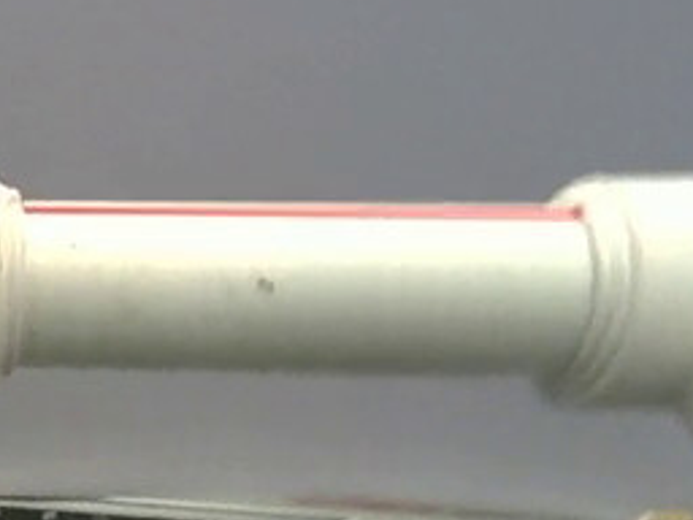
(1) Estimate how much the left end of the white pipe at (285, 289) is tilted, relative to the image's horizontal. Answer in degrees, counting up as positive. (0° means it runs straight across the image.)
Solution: 2
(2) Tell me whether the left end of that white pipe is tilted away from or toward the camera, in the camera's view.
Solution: toward the camera
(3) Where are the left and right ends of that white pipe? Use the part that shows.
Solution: (22, 281) and (591, 299)
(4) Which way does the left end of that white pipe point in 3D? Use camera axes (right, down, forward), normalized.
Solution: x=-0.94, y=-0.07, z=-0.32
